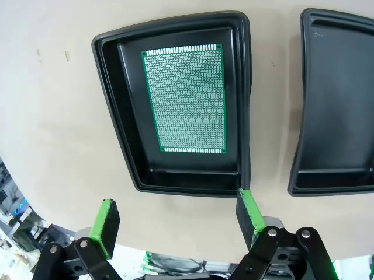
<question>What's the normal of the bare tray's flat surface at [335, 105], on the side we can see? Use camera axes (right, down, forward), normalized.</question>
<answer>(-0.21, 0.51, -0.83)</answer>
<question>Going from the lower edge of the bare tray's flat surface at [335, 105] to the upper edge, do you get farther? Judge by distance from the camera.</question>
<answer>No.</answer>
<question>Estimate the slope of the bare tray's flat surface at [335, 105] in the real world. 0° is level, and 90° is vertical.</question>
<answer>1°.</answer>
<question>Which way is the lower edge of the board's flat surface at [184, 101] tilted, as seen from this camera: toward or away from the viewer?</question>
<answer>Away.</answer>
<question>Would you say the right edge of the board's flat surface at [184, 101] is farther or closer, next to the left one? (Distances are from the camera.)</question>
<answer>Closer.</answer>
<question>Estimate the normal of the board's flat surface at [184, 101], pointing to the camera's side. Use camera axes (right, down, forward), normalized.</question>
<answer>(-0.21, 0.51, -0.83)</answer>
